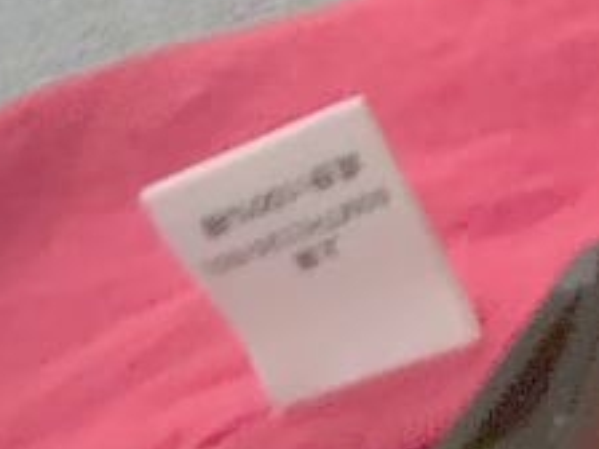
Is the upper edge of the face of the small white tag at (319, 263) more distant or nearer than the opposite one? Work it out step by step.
Normal (right, down, forward): (-0.12, 0.53, -0.84)
Result: nearer
